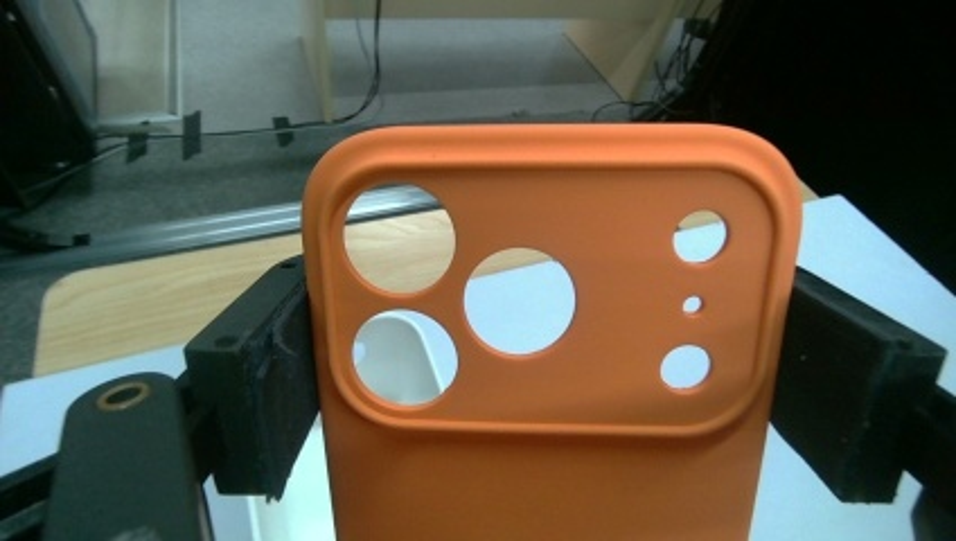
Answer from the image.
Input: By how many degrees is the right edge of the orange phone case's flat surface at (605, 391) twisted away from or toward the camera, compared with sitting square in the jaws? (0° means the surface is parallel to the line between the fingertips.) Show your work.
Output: Normal (right, down, forward): [-0.04, 0.22, -0.97]
Line between the fingertips: [1.00, 0.01, 0.00]
Result: toward the camera by 2°
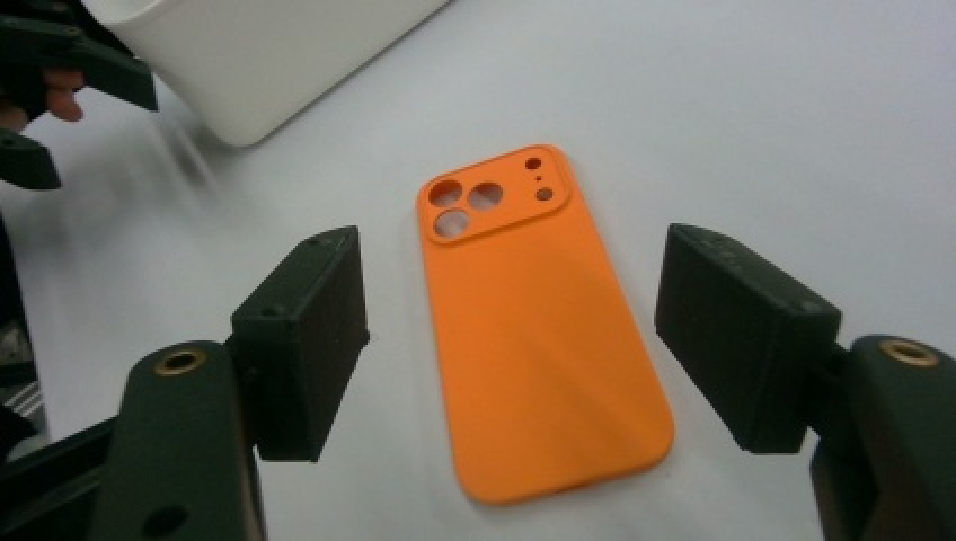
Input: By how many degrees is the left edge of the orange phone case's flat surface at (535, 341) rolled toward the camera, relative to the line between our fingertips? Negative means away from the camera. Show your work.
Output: Normal (right, down, forward): [-0.25, -0.53, -0.81]
Line between the fingertips: [1.00, 0.01, 0.01]
Result: -15
